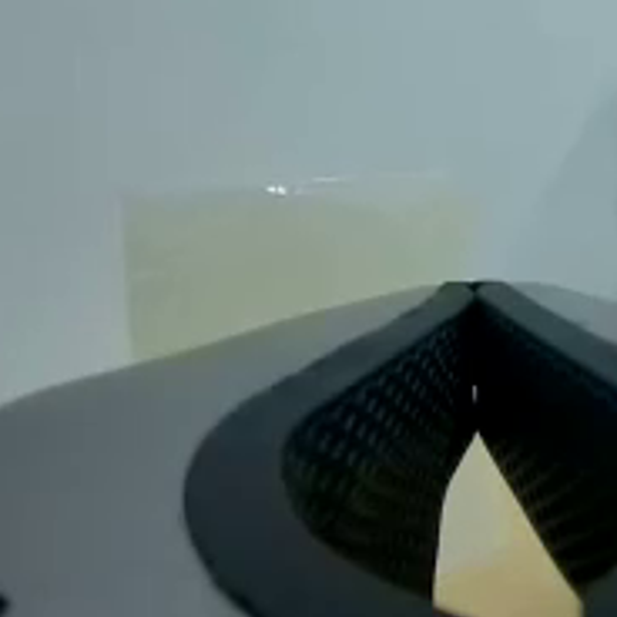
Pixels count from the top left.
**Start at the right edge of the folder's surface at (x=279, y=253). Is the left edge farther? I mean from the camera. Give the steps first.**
Normal (right, down, forward): [0.32, 0.23, -0.92]
Result: nope

